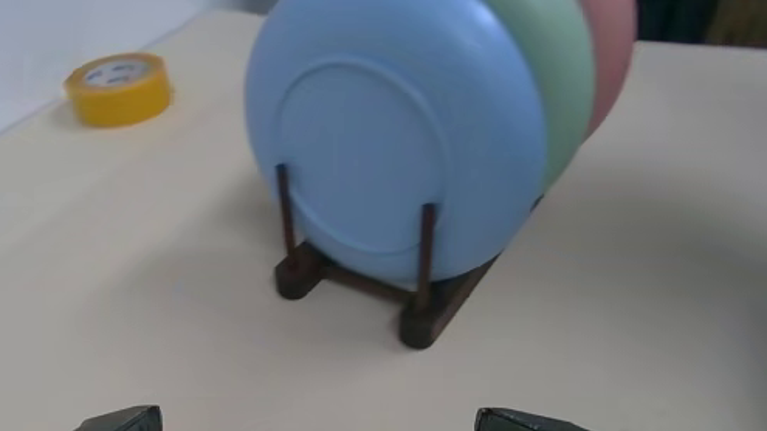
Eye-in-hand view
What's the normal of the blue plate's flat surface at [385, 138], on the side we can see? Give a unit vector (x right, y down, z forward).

[-0.43, 0.49, -0.76]

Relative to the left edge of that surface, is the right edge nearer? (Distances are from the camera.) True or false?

true

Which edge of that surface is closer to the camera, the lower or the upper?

upper

